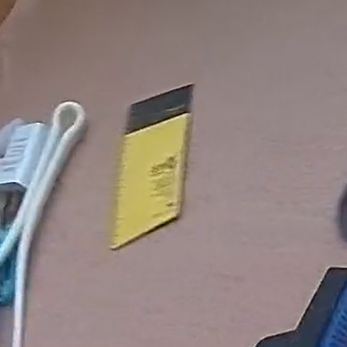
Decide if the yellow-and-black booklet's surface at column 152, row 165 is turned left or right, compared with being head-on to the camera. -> left
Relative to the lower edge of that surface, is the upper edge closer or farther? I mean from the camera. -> farther
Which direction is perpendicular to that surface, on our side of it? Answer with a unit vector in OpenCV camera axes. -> (-0.60, -0.50, -0.62)
